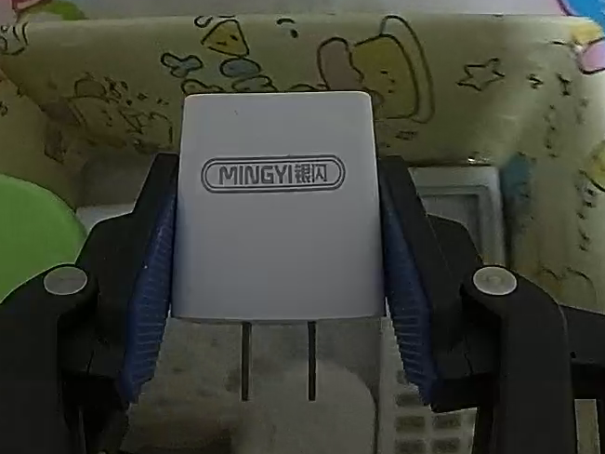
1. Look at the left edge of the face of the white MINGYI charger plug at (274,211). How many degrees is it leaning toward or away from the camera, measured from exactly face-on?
2° away from the camera
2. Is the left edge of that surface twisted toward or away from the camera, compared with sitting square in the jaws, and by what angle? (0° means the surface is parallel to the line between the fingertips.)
2° away from the camera
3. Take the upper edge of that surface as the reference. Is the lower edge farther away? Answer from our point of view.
Nope
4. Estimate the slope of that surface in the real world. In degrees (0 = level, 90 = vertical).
6°
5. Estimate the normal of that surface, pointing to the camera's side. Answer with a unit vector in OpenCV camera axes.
[0.01, -0.19, -0.98]
